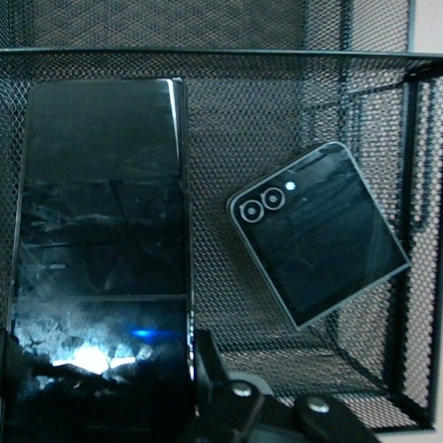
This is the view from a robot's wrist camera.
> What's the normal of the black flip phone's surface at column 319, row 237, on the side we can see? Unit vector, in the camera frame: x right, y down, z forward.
(0.26, 0.10, -0.96)
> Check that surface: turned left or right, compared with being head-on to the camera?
right
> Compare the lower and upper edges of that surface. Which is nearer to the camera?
upper
